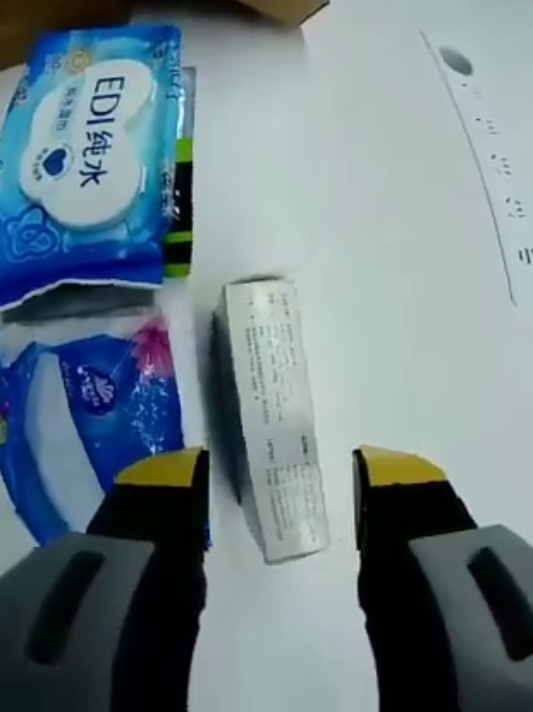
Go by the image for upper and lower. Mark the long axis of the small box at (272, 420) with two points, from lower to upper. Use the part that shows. (299, 558) and (248, 281)
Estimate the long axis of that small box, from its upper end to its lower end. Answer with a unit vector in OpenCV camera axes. x=0.17, y=0.99, z=-0.01
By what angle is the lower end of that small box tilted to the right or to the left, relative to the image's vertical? 10 degrees right
